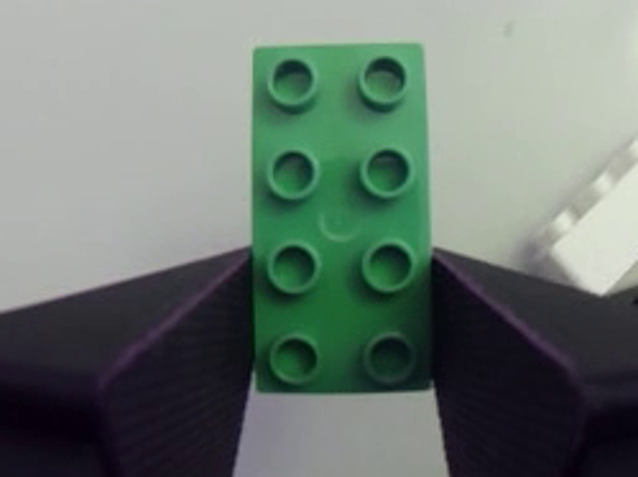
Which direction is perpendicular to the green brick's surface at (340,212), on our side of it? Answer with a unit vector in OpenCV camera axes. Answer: [-0.05, 0.07, -1.00]
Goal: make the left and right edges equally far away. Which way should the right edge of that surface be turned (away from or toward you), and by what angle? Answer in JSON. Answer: {"turn": "away", "degrees": 1}
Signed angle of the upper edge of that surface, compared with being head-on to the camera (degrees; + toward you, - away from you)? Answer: 2
